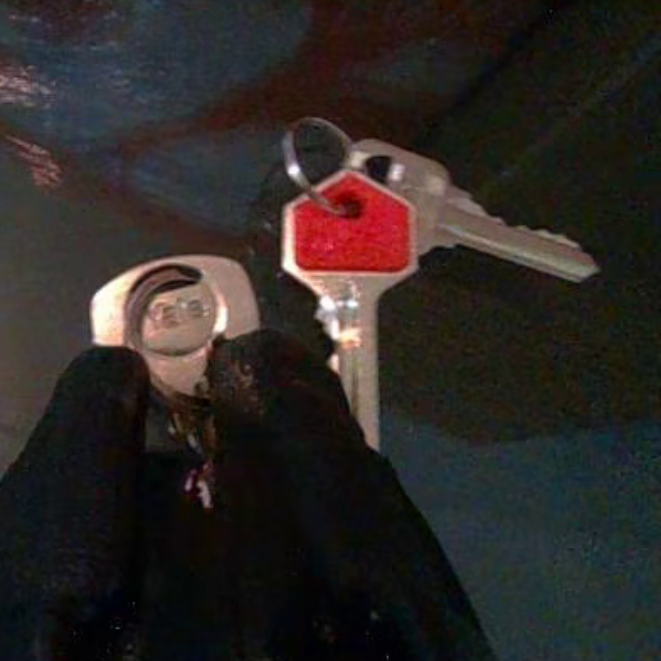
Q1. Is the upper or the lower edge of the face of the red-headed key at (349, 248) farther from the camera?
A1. Upper

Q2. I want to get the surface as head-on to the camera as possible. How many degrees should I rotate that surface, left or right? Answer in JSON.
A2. {"turn": "left", "degrees": 17}

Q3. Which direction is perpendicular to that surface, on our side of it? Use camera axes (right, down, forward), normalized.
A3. [0.25, -0.28, -0.93]

